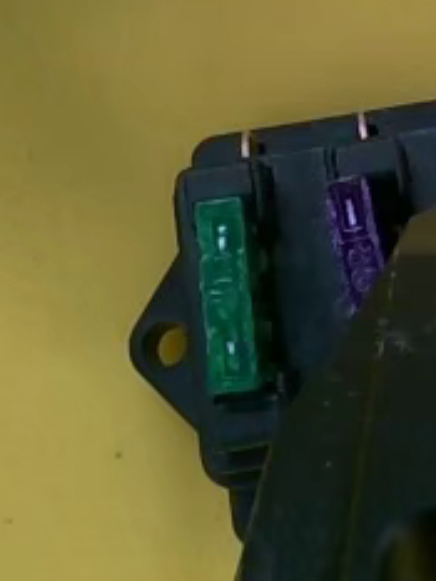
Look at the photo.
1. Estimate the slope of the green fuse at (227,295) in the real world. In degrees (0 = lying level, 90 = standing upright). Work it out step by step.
Ends: upper (219,199); lower (235,393)
Axis, lower to upper (right, down, forward): (-0.10, -0.99, 0.11)
Up: (-0.24, -0.14, -0.96)
Result: 3 deg
